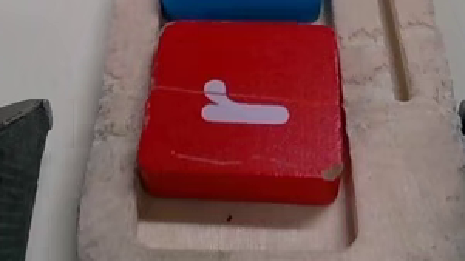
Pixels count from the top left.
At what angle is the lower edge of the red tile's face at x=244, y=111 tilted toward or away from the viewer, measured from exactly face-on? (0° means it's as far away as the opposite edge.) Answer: toward the viewer by 35 deg
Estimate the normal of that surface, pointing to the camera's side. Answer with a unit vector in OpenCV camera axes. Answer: x=-0.01, y=-0.55, z=-0.83
